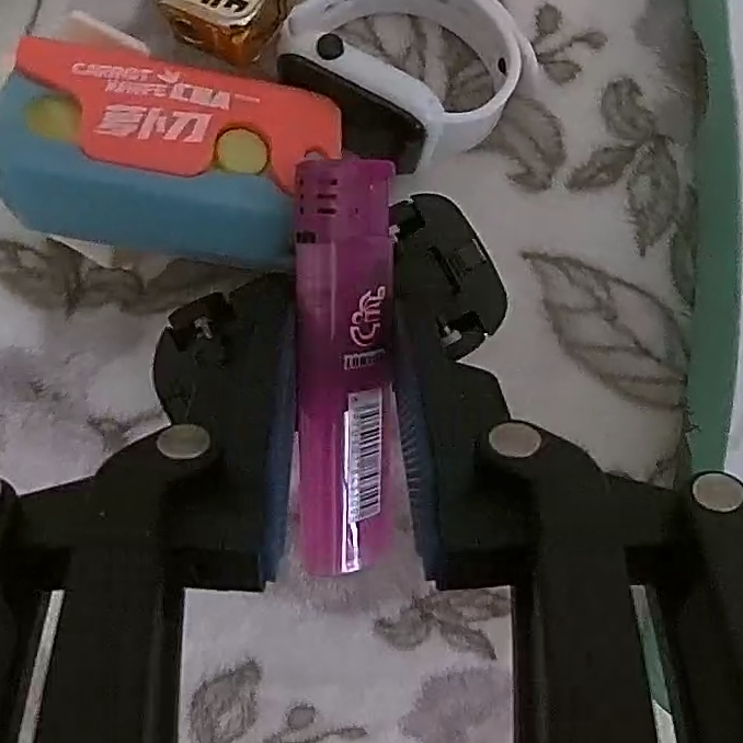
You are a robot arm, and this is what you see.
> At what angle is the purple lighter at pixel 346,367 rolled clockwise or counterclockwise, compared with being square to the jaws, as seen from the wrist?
CCW by 1 degree
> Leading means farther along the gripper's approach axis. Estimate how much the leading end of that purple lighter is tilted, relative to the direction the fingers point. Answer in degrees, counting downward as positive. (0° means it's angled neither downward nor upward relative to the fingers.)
-71
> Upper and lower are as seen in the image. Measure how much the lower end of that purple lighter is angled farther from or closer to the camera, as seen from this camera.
farther by 17 degrees
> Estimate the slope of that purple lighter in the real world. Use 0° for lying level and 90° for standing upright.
11 degrees
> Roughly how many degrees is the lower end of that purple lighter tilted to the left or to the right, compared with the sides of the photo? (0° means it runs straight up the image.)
0 degrees
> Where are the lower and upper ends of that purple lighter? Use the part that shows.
346,577 and 345,155
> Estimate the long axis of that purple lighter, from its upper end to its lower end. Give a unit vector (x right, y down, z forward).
x=0.00, y=0.96, z=0.27
